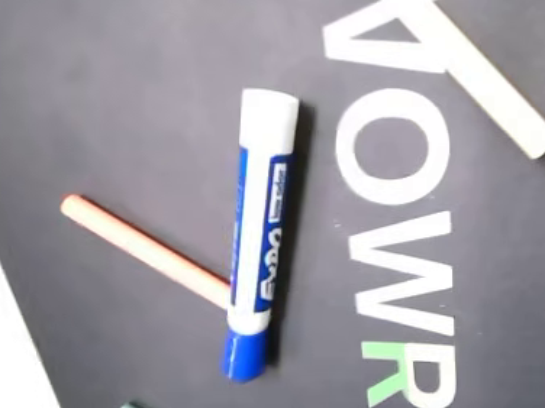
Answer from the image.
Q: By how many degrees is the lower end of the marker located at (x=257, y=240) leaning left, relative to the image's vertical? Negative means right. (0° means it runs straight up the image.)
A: 6
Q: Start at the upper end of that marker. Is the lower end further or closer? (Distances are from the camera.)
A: Further.
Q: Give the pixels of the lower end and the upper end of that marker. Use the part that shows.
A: (x=241, y=381) and (x=273, y=91)
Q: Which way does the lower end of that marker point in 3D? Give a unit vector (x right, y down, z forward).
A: x=-0.13, y=0.93, z=0.33
